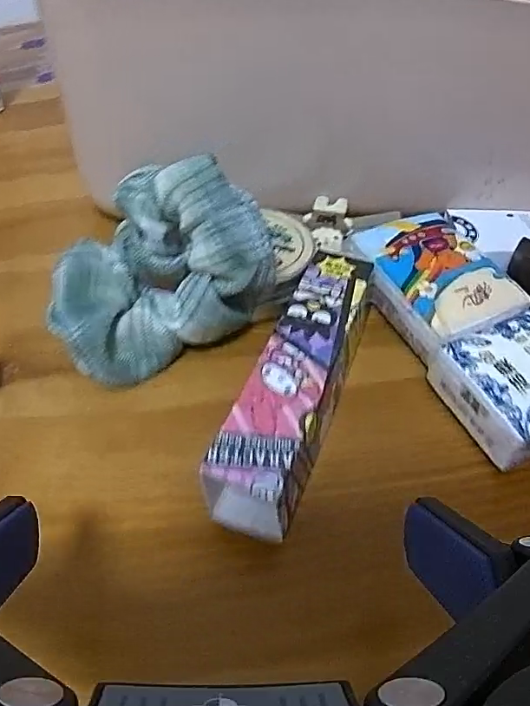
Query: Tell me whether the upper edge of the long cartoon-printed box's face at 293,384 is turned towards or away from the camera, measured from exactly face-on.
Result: Away.
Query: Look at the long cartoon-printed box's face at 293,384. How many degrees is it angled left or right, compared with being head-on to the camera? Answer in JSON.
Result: {"direction": "right", "degrees": 8}
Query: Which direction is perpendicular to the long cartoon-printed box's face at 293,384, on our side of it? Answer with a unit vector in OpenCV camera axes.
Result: x=0.07, y=-0.68, z=-0.73
